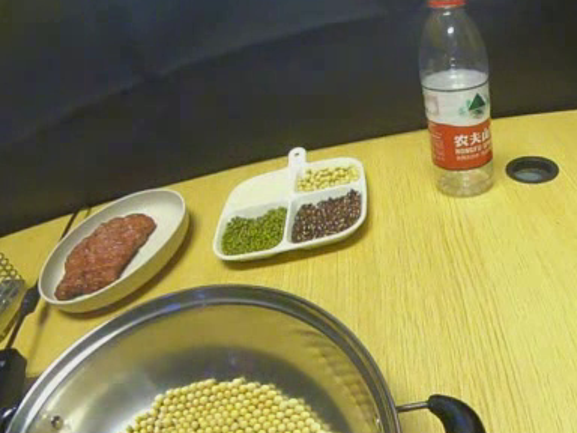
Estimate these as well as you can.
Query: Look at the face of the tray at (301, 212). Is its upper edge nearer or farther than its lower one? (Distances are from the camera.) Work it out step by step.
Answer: Normal (right, down, forward): [-0.33, -0.78, -0.53]
Result: Farther
